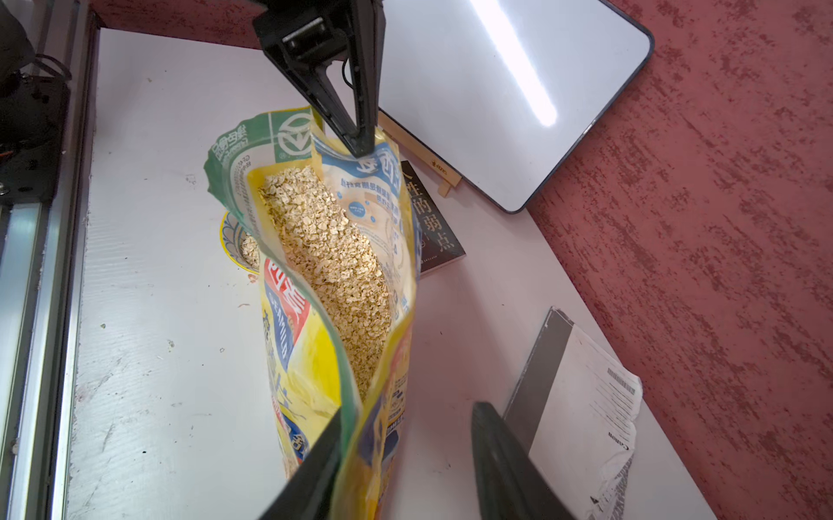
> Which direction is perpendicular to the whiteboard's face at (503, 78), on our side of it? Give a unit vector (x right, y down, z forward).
(-0.30, 0.33, -0.90)
